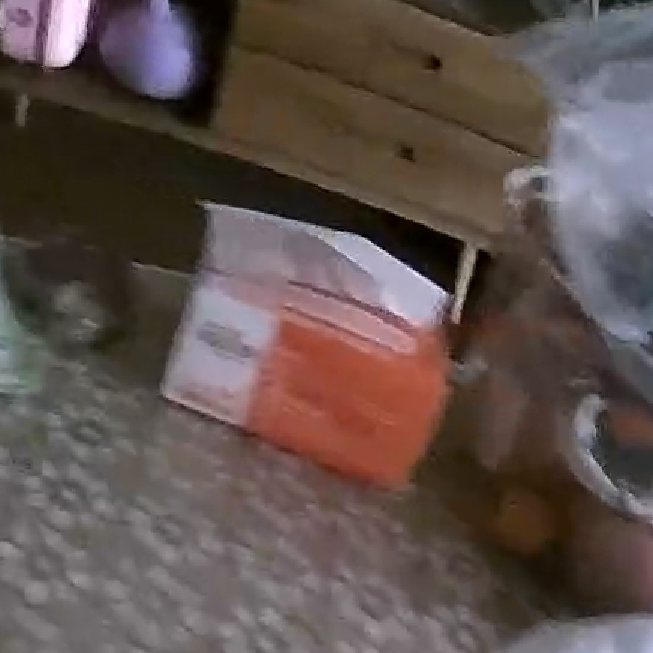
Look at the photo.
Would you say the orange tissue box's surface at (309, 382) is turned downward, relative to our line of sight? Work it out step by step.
Normal (right, down, forward): [-0.04, 0.43, -0.90]
Result: yes
